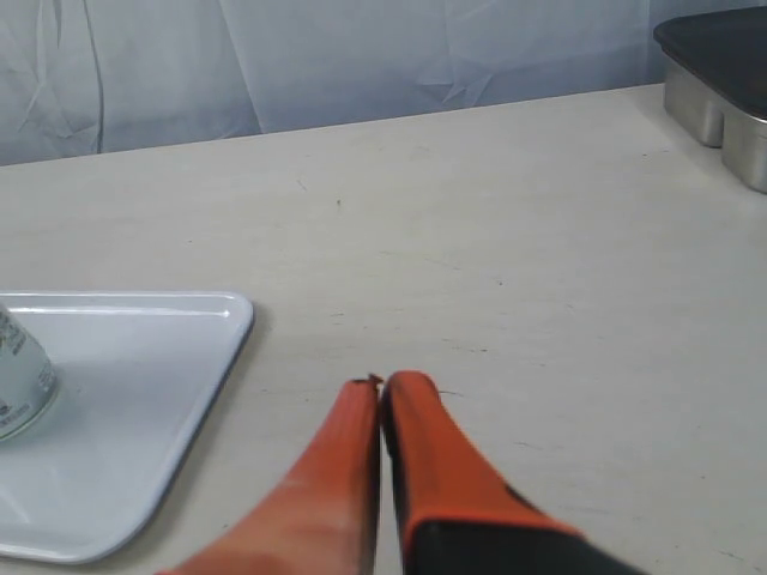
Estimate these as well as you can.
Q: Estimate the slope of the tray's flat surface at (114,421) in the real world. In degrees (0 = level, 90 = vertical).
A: 0 deg
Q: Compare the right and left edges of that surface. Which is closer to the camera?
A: right
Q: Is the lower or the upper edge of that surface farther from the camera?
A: upper
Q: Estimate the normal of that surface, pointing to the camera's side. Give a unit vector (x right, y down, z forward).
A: [-0.13, -0.76, -0.63]
